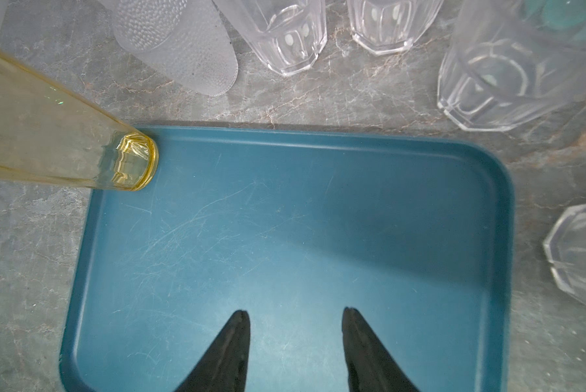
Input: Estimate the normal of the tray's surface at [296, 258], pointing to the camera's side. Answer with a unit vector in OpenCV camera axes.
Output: (-0.29, -0.11, -0.95)
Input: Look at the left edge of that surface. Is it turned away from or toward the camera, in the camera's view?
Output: away
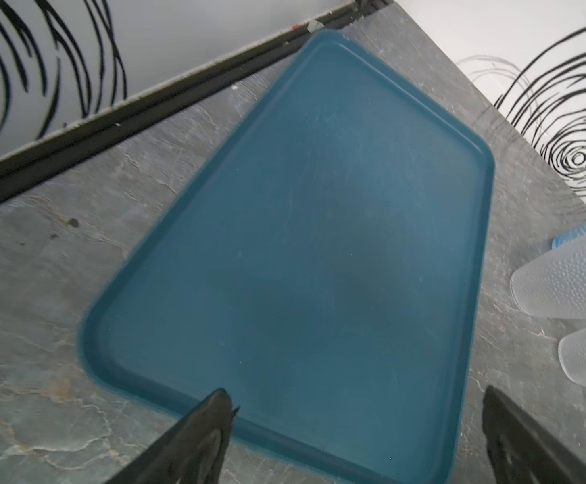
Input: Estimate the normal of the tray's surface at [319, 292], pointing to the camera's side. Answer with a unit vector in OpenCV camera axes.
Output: (0.17, -0.35, -0.92)
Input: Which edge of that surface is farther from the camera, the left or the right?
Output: right
